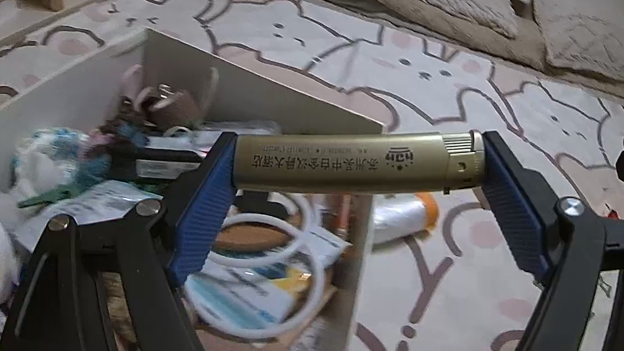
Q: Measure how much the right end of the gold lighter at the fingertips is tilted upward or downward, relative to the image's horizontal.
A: 0 deg
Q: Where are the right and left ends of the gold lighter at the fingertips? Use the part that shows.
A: column 484, row 159 and column 233, row 161
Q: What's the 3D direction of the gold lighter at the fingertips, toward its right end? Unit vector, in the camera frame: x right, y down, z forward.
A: x=0.99, y=0.02, z=-0.17
